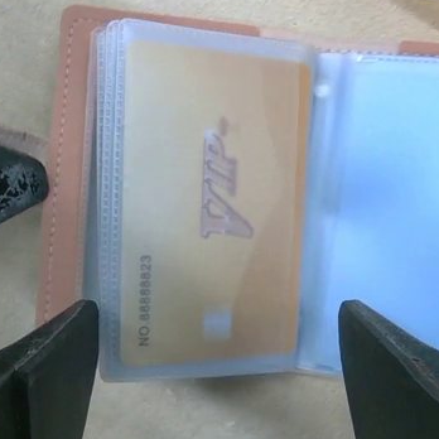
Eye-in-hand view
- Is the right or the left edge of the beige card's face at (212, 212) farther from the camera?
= Right
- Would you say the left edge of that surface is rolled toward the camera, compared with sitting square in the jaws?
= Yep
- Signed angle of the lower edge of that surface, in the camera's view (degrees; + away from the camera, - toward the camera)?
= 3
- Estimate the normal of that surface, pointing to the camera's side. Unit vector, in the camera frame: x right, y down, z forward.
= (0.29, 0.06, -0.96)
